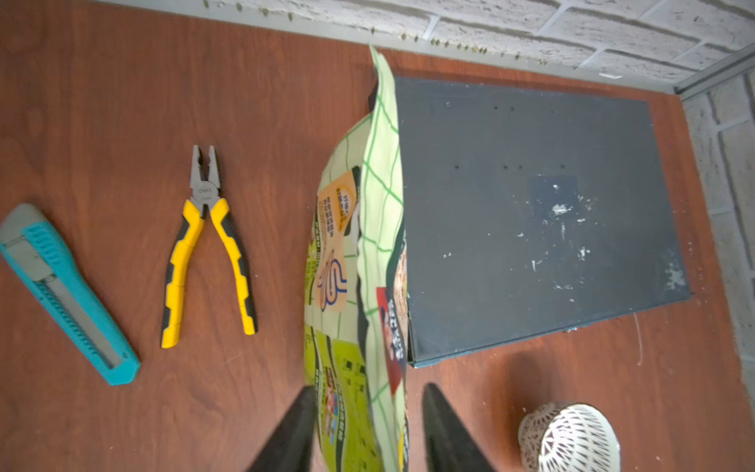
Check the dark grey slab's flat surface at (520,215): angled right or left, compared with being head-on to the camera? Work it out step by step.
Normal (right, down, forward): x=0.27, y=-0.16, z=-0.95
Result: right
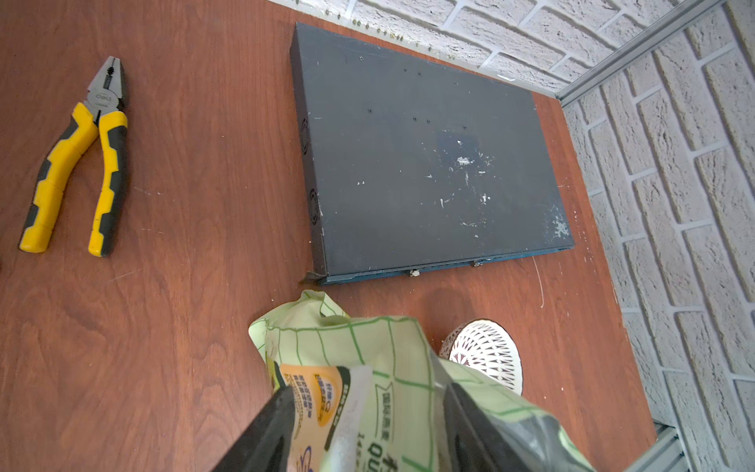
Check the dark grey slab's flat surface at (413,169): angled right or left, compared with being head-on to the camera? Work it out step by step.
Normal (right, down, forward): x=0.43, y=-0.25, z=-0.87
Result: right
